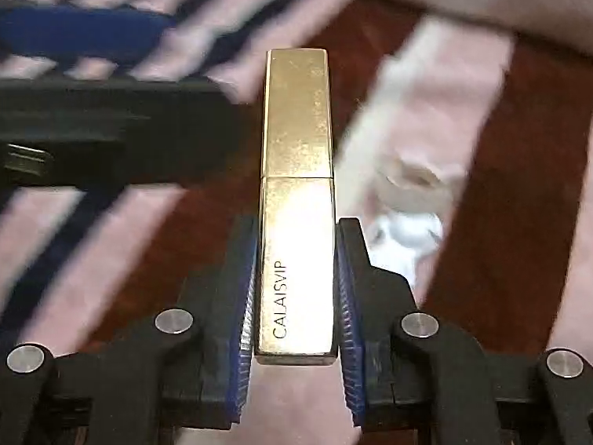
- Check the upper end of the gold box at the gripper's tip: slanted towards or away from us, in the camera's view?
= Away from us.
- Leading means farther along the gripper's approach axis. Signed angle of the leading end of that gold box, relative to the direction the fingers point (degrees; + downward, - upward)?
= -40
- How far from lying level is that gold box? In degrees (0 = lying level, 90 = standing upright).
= 7 degrees.
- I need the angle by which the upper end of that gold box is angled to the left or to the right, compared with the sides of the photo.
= To the left by 2 degrees.
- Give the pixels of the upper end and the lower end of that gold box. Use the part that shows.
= x=291, y=50 and x=301, y=365
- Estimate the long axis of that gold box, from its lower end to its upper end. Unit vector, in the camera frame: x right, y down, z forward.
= [-0.03, -0.93, 0.37]
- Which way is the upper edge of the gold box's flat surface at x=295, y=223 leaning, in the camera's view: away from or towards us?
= Away from us.
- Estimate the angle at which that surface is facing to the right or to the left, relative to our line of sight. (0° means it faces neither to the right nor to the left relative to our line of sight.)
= To the right by 1 degree.
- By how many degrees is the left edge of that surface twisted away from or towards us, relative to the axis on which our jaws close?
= Away from us by 1 degree.
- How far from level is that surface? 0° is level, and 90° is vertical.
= 9 degrees.
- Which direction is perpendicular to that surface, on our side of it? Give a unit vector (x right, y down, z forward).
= [0.01, -0.37, -0.93]
